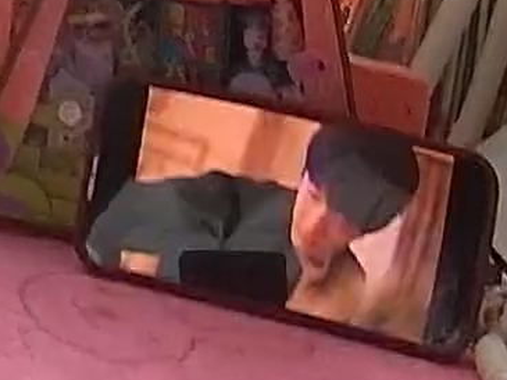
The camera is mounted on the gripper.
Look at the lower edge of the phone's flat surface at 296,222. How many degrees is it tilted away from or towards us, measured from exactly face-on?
Towards by 4 deg
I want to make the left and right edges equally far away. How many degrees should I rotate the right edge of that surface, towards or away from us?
Turn it towards us by 4 deg
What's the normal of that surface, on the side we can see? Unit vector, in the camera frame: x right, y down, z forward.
(0.02, -0.11, -0.99)
